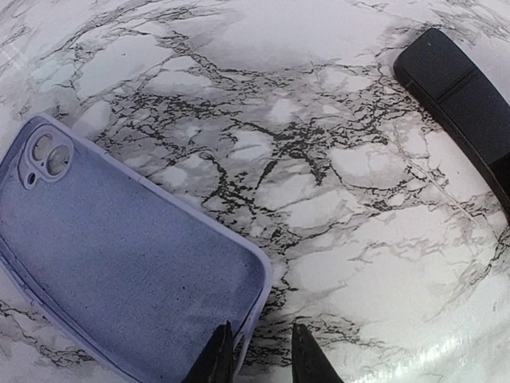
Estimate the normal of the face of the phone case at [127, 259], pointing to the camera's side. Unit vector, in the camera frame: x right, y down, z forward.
[0.06, -0.24, -0.97]

